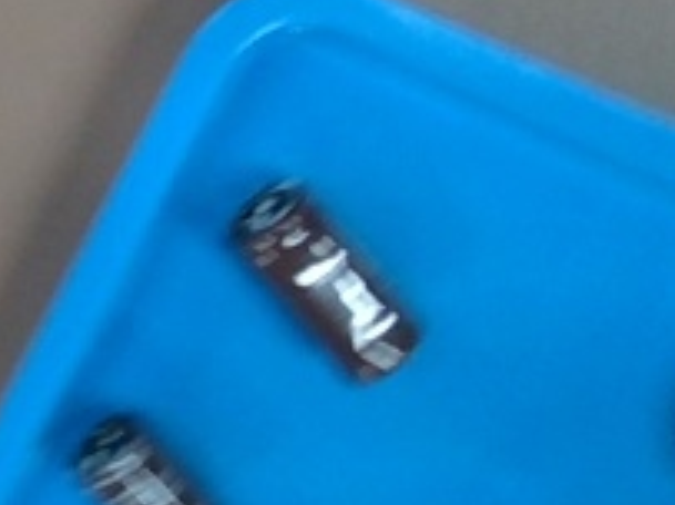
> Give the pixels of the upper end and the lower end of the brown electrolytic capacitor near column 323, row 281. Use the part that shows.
column 251, row 199 and column 398, row 366
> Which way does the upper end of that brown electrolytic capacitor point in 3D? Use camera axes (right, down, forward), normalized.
x=-0.62, y=-0.74, z=-0.26
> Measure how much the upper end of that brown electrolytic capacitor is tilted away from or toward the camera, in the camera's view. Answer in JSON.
{"direction": "toward", "degrees": 16}
